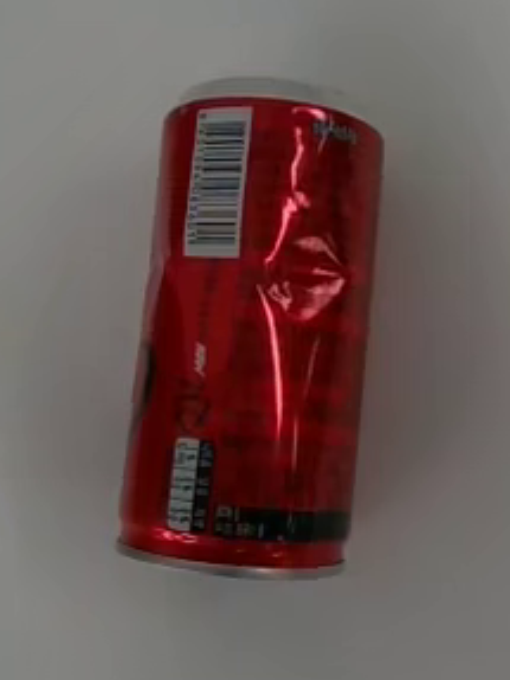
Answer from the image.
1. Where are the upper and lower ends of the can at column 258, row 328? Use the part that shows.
column 282, row 82 and column 235, row 573
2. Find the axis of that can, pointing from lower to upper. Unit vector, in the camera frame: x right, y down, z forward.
(0.09, -0.99, 0.09)
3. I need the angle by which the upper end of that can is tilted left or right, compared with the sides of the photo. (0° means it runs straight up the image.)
5° right
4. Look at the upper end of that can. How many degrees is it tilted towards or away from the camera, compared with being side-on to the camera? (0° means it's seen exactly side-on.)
6° away from the camera
